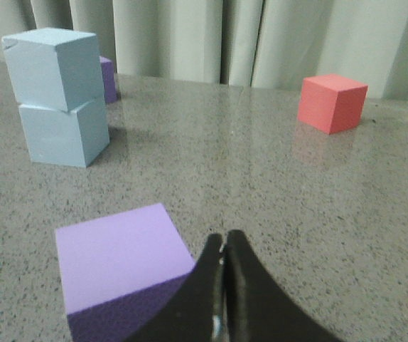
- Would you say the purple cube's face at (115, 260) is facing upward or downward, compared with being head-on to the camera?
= Up
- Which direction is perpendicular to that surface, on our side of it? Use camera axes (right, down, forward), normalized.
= (0.03, -0.86, -0.52)
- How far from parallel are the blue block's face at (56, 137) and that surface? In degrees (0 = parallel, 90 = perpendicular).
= 89 degrees
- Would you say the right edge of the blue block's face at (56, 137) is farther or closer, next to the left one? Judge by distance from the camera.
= Closer
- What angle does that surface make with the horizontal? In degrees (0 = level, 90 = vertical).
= 89 degrees
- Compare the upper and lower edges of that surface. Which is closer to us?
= Upper
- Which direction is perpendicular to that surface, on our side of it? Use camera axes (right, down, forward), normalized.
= (-0.17, 0.52, -0.84)
